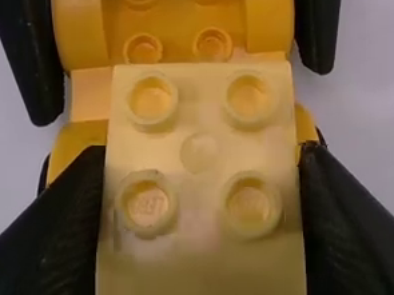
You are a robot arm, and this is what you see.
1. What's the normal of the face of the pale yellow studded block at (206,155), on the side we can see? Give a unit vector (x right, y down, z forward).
(-0.04, -0.06, -1.00)
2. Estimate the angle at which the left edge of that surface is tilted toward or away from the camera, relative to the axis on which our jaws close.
away from the camera by 1°
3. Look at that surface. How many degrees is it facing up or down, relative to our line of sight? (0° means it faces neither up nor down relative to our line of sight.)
up by 2°
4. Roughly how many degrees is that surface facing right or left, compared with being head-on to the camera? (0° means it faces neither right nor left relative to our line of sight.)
left by 2°
